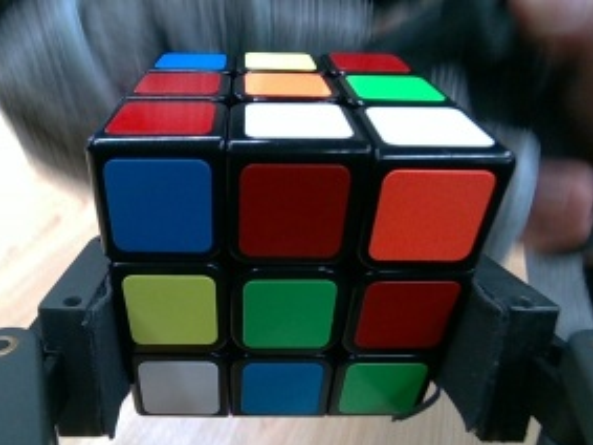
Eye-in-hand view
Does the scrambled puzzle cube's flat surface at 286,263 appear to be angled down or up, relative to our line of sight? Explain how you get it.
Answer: Normal (right, down, forward): [0.10, 0.47, -0.88]
Result: Down
